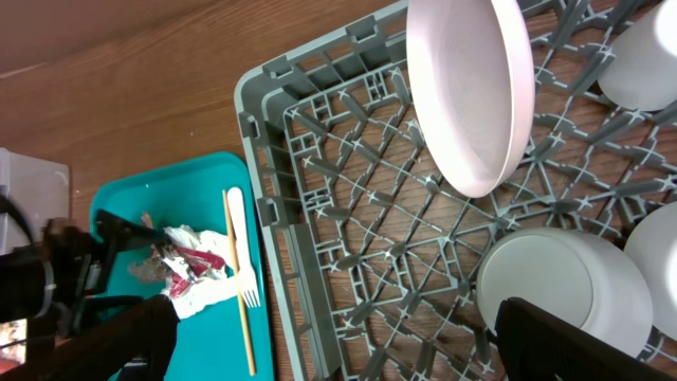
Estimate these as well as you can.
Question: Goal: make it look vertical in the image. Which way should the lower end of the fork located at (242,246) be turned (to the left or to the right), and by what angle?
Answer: turn it left by 8°

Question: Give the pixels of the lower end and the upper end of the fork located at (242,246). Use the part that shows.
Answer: (251,307) and (234,187)

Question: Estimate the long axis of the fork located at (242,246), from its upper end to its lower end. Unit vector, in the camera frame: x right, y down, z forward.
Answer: (0.19, 0.97, -0.17)

